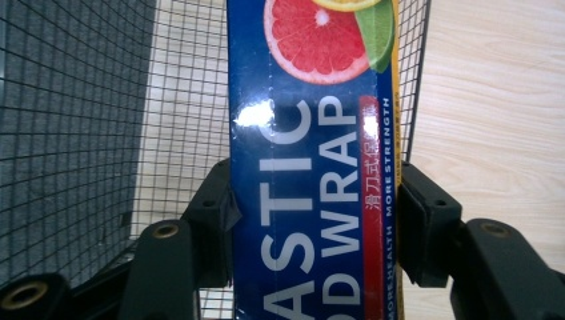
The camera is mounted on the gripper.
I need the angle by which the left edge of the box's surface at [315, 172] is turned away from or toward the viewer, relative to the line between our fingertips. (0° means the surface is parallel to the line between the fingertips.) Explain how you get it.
Normal (right, down, forward): x=-0.07, y=-0.01, z=-1.00
Line between the fingertips: x=1.00, y=0.00, z=0.00
Result: 4 degrees away from the viewer.
